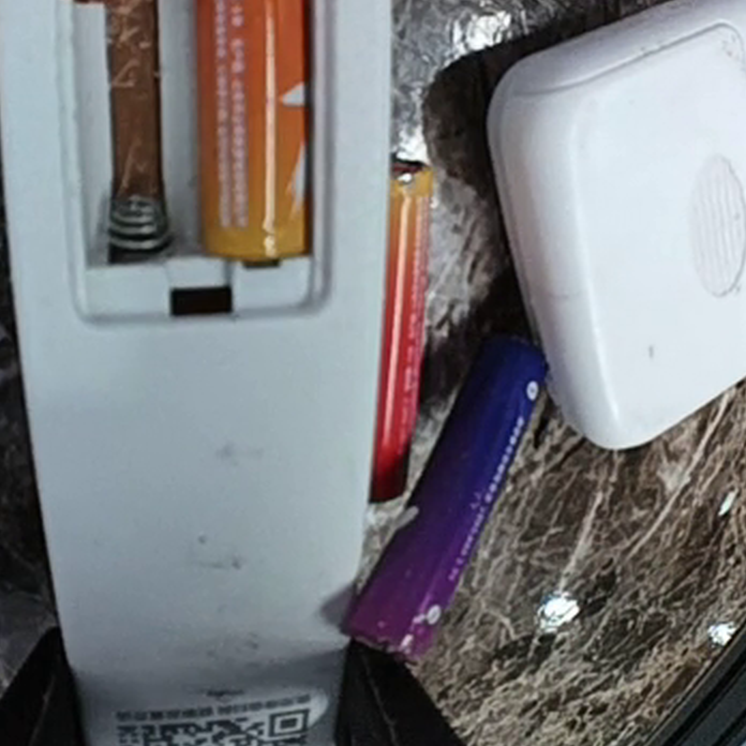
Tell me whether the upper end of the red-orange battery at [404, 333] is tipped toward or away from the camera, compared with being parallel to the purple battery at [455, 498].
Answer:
toward the camera
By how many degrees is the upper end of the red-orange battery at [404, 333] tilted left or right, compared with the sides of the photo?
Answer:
5 degrees right
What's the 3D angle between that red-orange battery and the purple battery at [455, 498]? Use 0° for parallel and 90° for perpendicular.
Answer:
48 degrees
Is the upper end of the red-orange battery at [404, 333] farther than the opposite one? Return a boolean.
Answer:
false
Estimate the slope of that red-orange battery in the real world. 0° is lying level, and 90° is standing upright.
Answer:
4 degrees
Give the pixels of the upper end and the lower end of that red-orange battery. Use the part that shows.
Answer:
[414, 163] and [386, 501]
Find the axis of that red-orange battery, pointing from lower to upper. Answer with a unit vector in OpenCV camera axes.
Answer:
x=0.07, y=-0.95, z=-0.32
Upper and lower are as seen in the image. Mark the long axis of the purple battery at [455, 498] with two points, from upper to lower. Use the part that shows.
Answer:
[520, 341] and [380, 650]
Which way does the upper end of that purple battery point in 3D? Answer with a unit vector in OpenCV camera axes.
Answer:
x=0.41, y=-0.82, z=0.40
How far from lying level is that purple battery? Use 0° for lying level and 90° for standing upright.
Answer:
31 degrees
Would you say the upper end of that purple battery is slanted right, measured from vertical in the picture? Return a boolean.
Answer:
true
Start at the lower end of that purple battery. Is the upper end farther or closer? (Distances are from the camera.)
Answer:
farther
